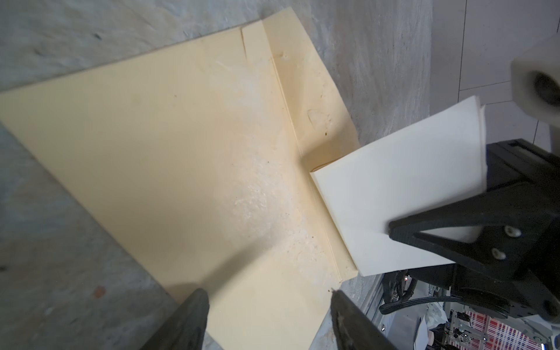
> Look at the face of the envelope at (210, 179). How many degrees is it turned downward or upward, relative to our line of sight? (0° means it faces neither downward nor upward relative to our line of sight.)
4 deg downward.
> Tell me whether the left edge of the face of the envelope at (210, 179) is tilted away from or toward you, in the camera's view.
Toward me.
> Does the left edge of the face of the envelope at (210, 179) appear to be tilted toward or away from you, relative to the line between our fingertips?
Toward me.
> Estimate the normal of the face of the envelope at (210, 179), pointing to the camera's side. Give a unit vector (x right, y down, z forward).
[0.71, 0.05, -0.70]
